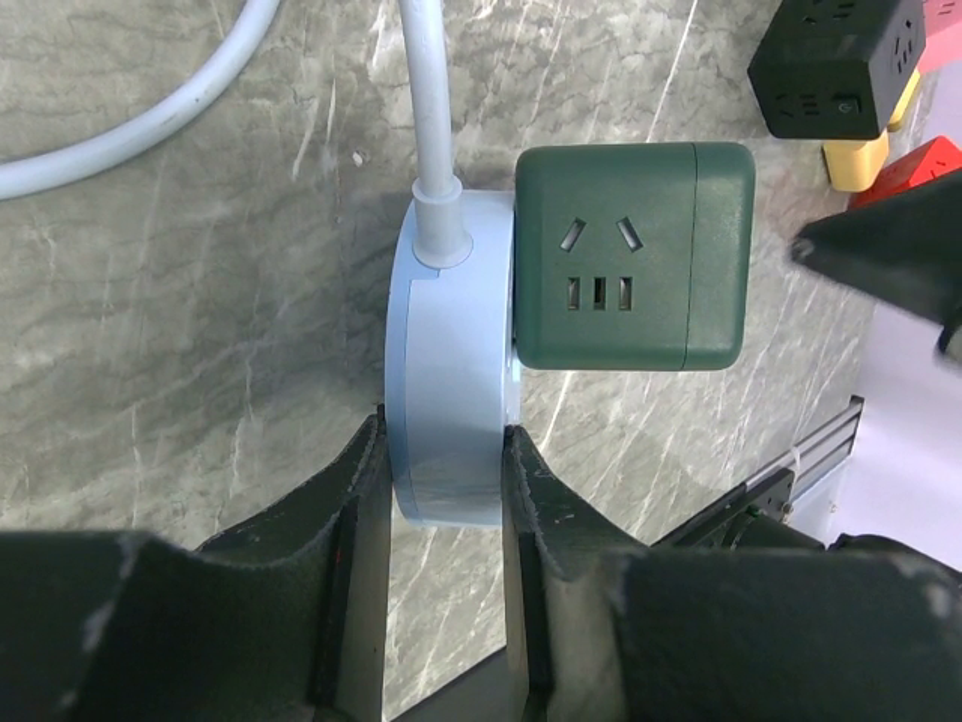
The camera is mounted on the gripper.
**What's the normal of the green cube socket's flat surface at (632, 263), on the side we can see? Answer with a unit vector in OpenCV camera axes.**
x=-0.09, y=0.18, z=-0.98

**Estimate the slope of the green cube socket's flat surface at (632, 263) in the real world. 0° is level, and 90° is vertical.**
47 degrees

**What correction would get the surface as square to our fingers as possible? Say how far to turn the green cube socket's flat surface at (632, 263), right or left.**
turn it right by 6 degrees

